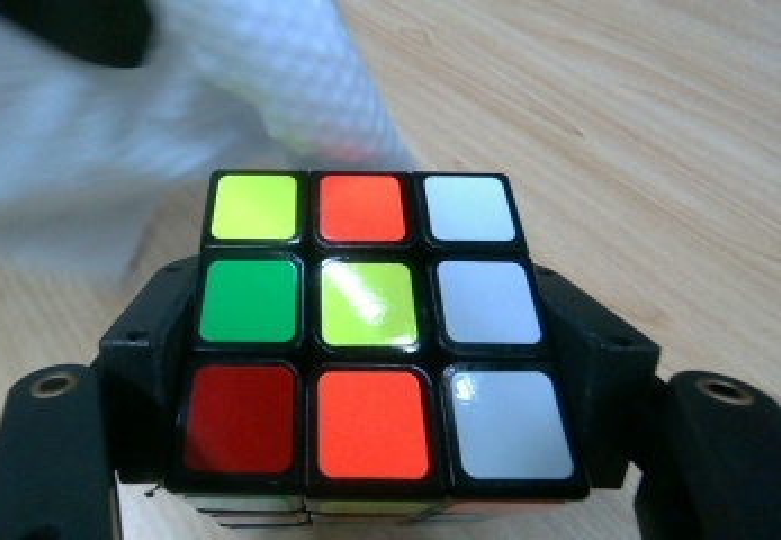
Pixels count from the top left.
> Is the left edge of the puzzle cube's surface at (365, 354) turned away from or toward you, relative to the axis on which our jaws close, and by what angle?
Away from me by 1 degree
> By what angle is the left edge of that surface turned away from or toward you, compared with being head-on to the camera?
Toward me by 6 degrees
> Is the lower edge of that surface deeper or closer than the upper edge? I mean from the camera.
Closer
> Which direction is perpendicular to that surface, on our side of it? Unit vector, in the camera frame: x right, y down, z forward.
[0.14, -0.53, -0.84]
